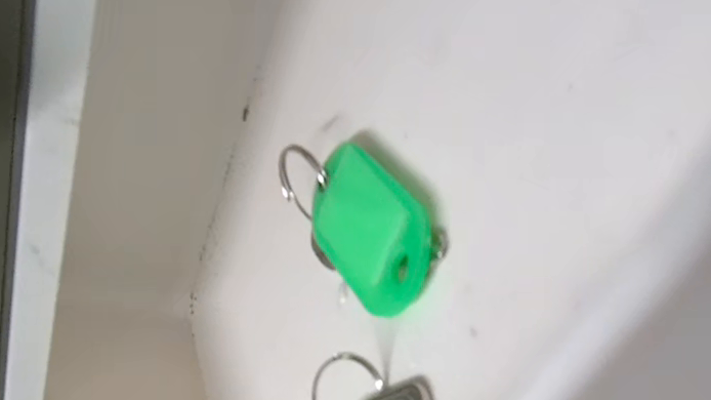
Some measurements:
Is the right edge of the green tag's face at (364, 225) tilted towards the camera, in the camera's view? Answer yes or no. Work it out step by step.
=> Normal (right, down, forward): [-0.80, -0.21, -0.56]
Result: yes
